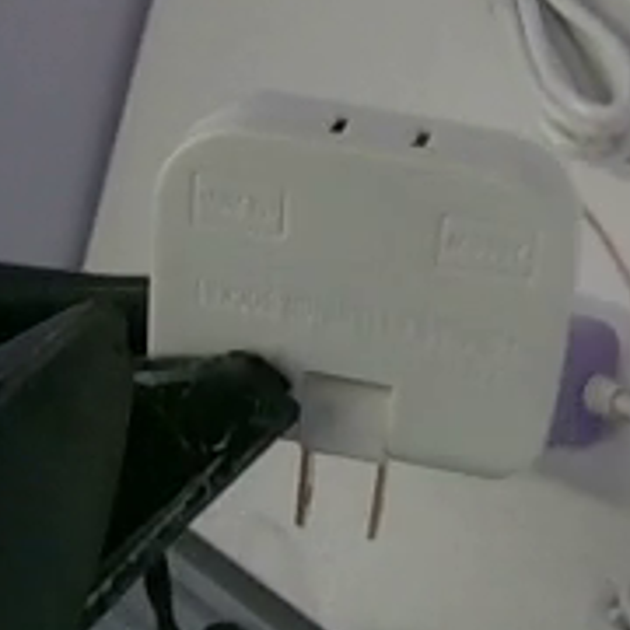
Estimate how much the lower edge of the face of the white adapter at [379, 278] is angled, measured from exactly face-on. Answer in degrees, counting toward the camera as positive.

-28

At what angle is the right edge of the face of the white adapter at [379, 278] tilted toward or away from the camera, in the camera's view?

13 deg toward the camera

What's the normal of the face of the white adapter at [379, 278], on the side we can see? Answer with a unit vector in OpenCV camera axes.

[-0.23, 0.49, -0.84]

